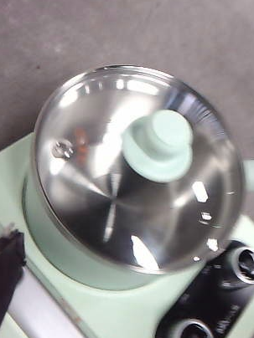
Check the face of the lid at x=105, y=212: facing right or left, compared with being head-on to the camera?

Right.

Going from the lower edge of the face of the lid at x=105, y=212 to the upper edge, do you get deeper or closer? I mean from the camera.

Deeper.

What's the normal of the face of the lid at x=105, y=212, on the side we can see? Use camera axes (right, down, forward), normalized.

x=0.26, y=-0.43, z=-0.86

